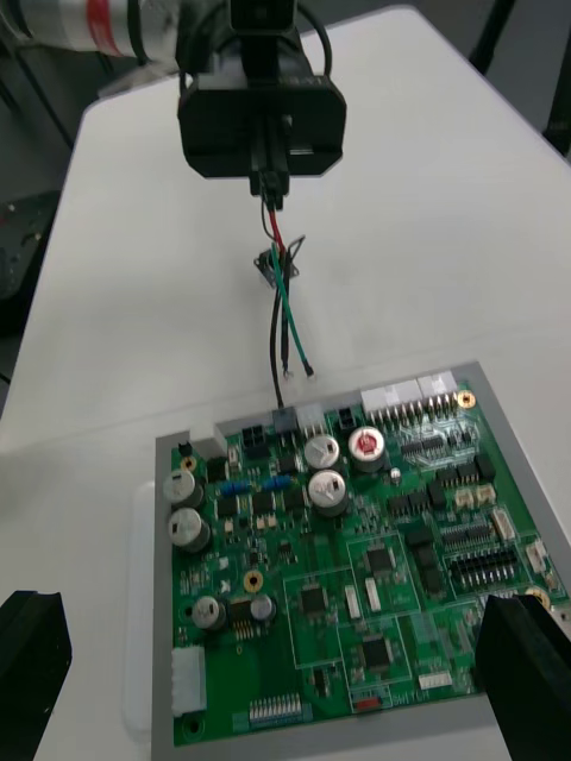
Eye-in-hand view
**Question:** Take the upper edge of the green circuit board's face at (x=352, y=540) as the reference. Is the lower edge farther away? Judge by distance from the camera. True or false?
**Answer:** False.

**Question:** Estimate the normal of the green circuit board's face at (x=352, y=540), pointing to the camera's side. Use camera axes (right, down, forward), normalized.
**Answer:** [-0.22, -0.55, -0.81]

